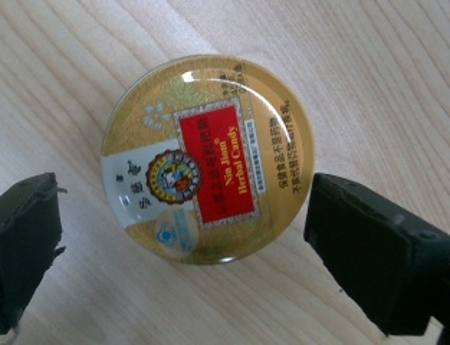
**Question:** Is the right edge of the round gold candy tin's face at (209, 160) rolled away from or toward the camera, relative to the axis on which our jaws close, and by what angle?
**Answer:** Away from the camera by 1°.

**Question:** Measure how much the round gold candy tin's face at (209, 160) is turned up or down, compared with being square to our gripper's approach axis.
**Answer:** Up by 4°.

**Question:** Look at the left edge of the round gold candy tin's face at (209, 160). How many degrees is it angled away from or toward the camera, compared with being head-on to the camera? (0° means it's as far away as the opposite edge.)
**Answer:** Toward the camera by 11°.

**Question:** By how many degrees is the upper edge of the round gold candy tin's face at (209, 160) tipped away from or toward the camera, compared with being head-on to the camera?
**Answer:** Toward the camera by 12°.

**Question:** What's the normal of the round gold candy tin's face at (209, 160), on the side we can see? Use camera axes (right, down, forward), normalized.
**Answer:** (0.23, 0.24, -0.94)

